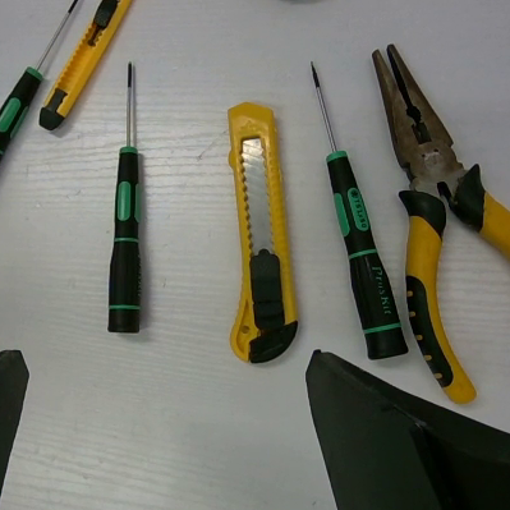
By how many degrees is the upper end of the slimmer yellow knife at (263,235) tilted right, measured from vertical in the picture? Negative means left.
-4

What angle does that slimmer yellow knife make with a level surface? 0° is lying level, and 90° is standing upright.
2°

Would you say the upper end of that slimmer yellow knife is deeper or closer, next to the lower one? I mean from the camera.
deeper

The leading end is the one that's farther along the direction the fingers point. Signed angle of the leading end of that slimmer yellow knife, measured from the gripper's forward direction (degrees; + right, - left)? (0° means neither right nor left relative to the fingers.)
-3

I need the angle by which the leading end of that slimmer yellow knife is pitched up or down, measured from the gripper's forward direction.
36° up

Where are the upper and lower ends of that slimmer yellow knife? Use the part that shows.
(253,102) and (272,362)

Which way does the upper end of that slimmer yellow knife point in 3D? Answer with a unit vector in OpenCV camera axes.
(-0.07, -0.99, 0.14)

